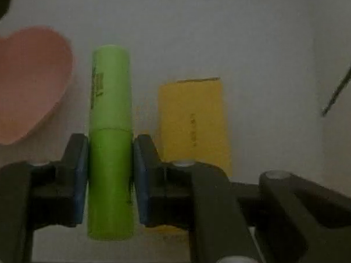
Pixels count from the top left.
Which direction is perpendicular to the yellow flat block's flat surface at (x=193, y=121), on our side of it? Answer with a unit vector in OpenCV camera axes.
(-0.06, -0.35, -0.94)
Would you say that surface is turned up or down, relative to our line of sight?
up
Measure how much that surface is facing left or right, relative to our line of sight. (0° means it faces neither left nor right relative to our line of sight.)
left by 2 deg
